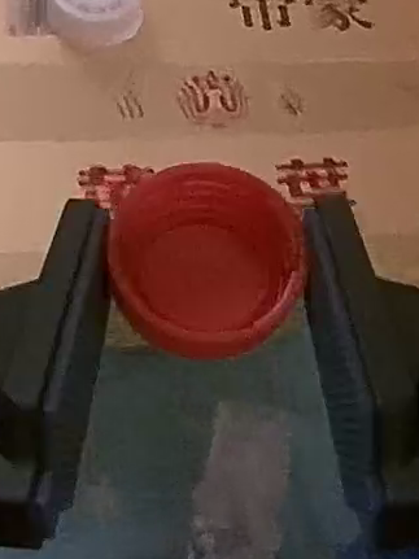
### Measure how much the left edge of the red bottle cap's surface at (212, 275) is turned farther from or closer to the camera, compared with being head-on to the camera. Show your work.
Normal (right, down, forward): [-0.02, -0.26, -0.96]
Result: Farther by 1 deg

